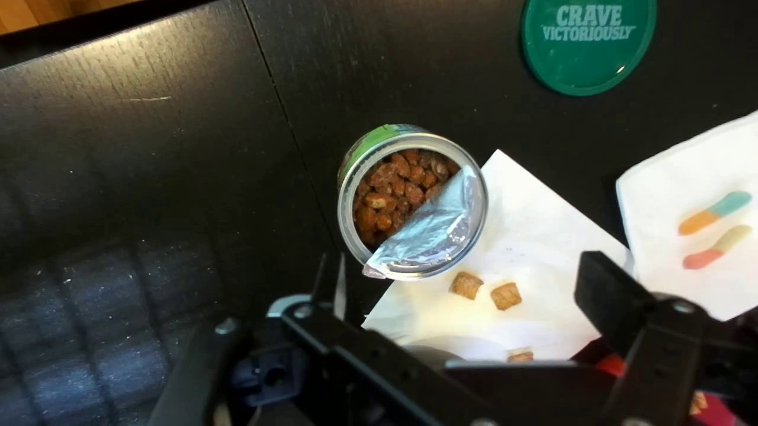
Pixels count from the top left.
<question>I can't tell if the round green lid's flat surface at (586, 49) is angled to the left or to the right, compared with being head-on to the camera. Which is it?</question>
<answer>Right.</answer>
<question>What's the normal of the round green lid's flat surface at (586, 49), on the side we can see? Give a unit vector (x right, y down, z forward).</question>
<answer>[0.14, 0.29, -0.95]</answer>
